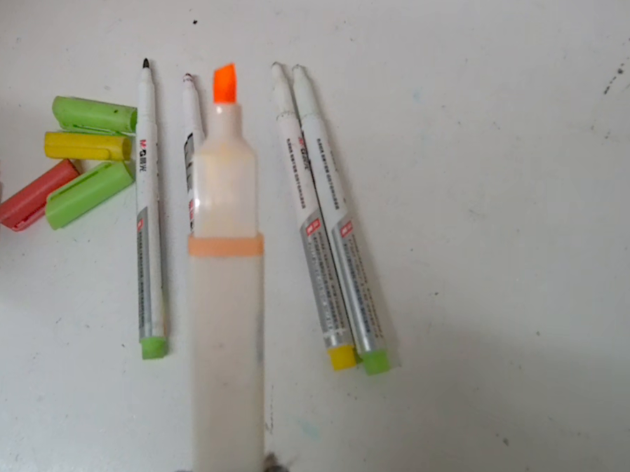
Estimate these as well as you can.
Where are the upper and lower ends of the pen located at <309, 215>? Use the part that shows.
<275, 63> and <344, 369>

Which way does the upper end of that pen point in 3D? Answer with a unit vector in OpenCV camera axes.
[-0.22, -0.92, 0.31]

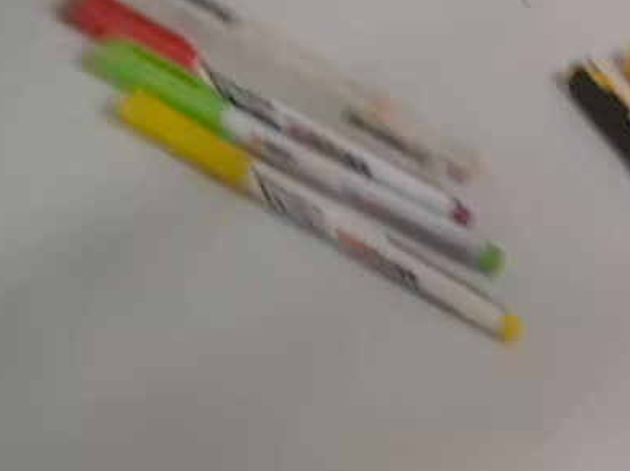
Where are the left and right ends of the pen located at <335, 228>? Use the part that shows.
<116, 99> and <518, 335>

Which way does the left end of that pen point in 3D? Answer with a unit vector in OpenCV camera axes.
[-0.86, -0.48, 0.16]

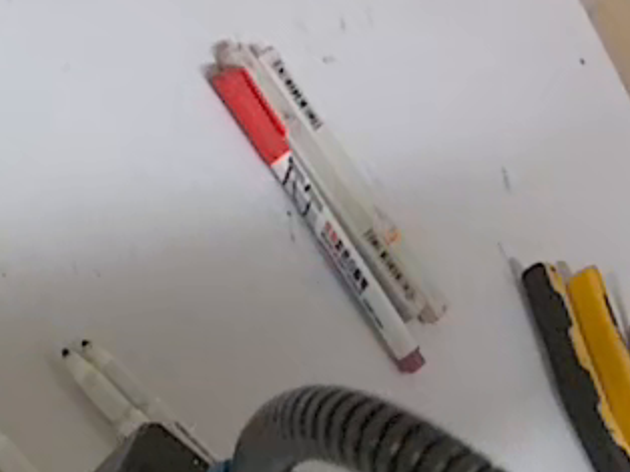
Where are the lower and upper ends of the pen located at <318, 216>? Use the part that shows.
<418, 369> and <218, 63>

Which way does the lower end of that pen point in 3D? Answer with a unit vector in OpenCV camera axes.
[0.57, 0.82, 0.02]

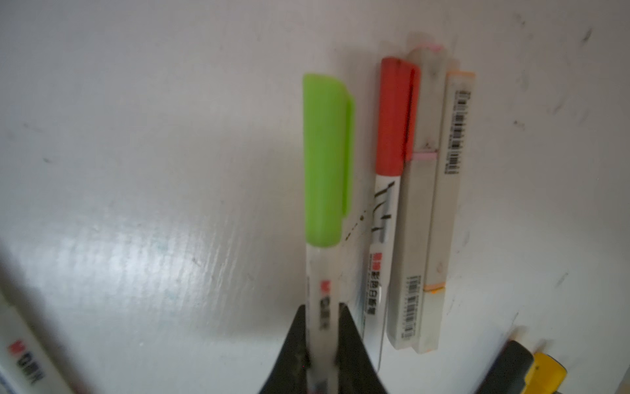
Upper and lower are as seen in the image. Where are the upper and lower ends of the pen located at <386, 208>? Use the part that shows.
<402, 56> and <368, 368>

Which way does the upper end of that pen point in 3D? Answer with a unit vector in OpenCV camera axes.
[0.04, -0.97, -0.26]

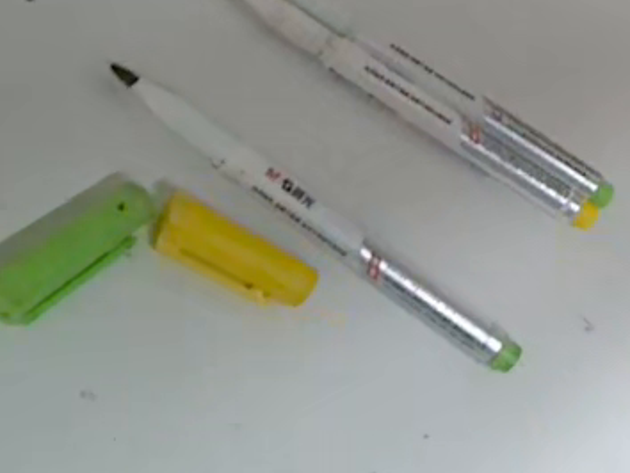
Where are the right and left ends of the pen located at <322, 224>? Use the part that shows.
<512, 368> and <111, 64>

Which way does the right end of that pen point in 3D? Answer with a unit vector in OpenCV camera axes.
[0.76, 0.62, 0.18]

